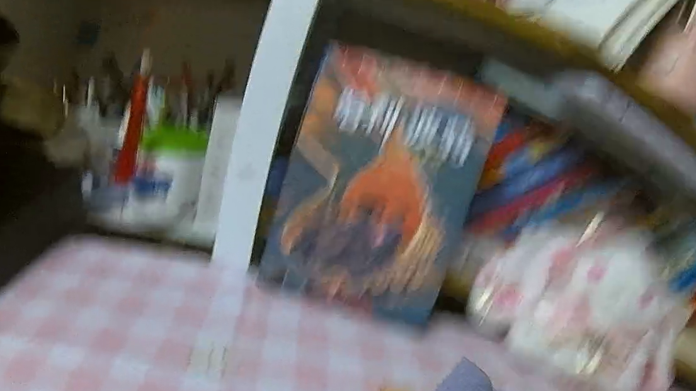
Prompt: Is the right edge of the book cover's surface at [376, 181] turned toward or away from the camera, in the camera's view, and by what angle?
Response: toward by 3 degrees

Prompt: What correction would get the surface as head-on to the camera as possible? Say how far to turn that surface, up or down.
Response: turn it down by 3 degrees

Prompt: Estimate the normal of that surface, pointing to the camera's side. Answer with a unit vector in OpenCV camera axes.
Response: (-0.11, -0.01, -0.99)

